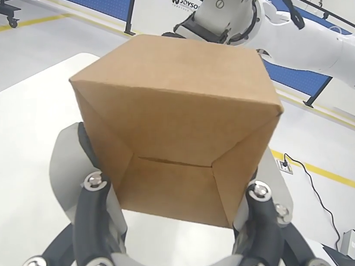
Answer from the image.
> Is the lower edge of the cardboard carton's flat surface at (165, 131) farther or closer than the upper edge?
Farther.
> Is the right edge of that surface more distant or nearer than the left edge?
Nearer.
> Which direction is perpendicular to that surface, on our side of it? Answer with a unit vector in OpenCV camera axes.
[-0.13, 0.66, -0.74]
